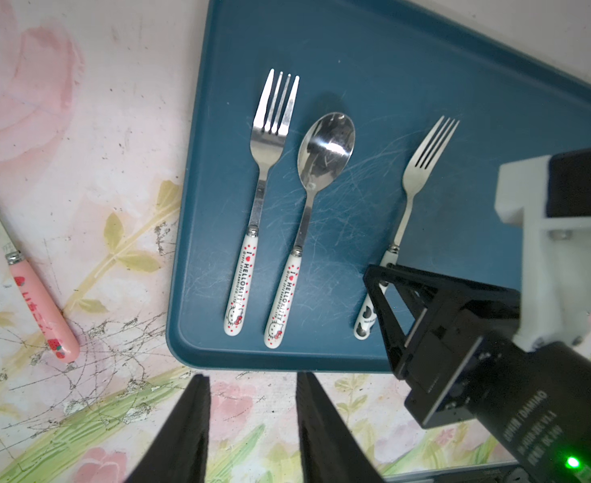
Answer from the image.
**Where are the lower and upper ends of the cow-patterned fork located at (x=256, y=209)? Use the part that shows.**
(x=231, y=335) and (x=283, y=71)

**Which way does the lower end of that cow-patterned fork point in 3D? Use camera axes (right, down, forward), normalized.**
(-0.24, 0.94, 0.24)

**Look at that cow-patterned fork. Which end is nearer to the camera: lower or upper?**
Upper.

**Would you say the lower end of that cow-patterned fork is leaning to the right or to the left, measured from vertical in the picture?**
Left.

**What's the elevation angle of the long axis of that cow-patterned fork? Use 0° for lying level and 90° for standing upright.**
3 degrees.

